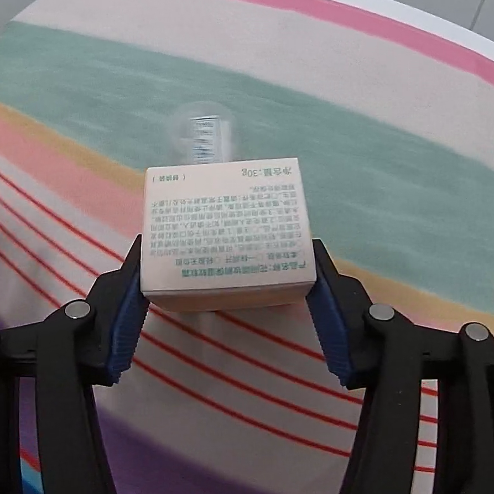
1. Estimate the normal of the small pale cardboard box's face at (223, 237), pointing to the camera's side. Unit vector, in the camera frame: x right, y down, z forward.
x=-0.01, y=-0.29, z=-0.96
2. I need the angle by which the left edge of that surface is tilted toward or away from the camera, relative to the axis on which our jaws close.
away by 4°
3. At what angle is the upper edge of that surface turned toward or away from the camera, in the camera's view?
away by 18°
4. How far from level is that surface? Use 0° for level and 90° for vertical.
1°
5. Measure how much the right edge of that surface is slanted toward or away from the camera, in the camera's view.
toward by 4°
